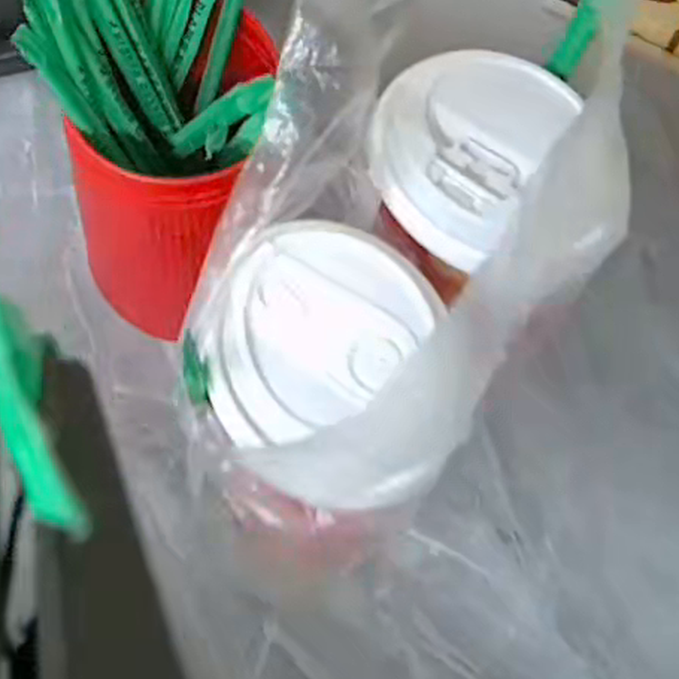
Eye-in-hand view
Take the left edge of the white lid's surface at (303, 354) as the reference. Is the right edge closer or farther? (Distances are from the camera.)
farther
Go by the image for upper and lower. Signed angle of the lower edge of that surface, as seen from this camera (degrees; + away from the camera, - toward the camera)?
-15
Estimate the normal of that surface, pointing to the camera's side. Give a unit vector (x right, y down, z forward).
x=0.22, y=-0.26, z=-0.94
